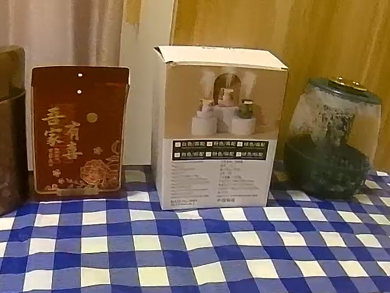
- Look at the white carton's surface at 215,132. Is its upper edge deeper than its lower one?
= no
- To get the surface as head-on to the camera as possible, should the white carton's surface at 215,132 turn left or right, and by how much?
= turn it 13° left
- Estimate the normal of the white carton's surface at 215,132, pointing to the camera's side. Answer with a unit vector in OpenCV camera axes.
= x=0.18, y=0.35, z=-0.92
